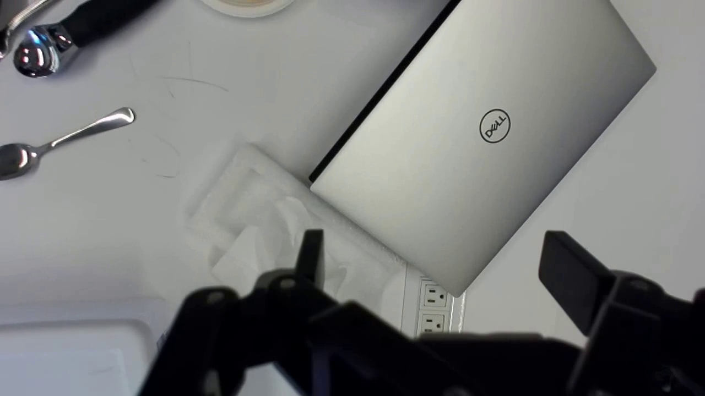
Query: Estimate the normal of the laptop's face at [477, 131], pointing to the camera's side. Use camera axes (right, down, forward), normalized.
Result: x=0.09, y=0.19, z=-0.98
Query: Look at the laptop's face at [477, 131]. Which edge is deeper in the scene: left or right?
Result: the right edge
